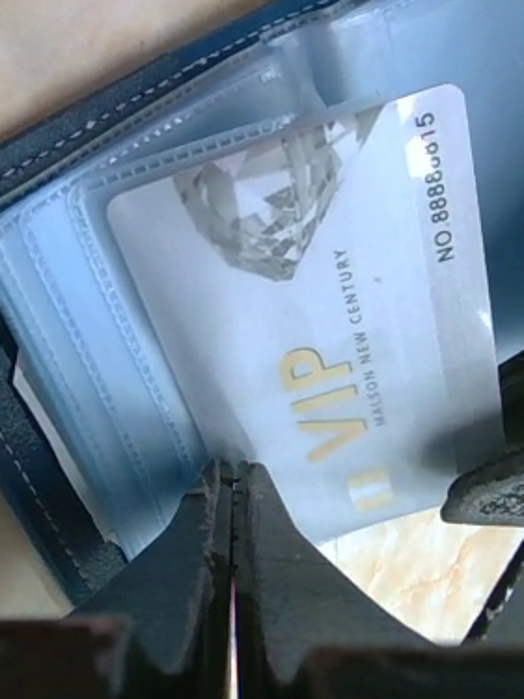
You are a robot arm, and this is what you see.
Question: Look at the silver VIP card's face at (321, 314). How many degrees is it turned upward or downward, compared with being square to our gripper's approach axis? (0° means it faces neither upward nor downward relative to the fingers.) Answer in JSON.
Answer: {"direction": "up", "degrees": 16}

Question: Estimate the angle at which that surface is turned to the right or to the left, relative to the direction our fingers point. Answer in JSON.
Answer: {"direction": "right", "degrees": 6}

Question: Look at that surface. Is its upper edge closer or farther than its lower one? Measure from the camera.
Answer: closer

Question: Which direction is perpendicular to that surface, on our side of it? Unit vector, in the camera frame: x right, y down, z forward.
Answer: [0.13, 0.52, -0.84]

